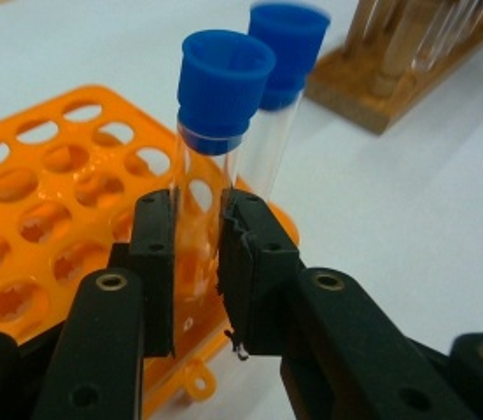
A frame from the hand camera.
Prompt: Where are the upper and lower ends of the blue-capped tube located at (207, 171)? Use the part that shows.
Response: (228, 31) and (188, 301)

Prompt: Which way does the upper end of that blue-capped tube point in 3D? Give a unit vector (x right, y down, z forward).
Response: [0.17, -0.68, -0.72]

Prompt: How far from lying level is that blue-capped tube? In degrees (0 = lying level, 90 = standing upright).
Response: 87 deg

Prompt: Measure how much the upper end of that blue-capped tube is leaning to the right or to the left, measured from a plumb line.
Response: 0 deg

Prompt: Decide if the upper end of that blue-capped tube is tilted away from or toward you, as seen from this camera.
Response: toward

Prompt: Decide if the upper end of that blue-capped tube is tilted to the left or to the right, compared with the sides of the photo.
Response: right

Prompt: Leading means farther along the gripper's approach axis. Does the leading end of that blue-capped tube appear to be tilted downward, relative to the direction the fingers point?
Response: yes

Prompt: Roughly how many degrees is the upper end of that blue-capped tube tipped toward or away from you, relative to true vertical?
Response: away by 3 deg

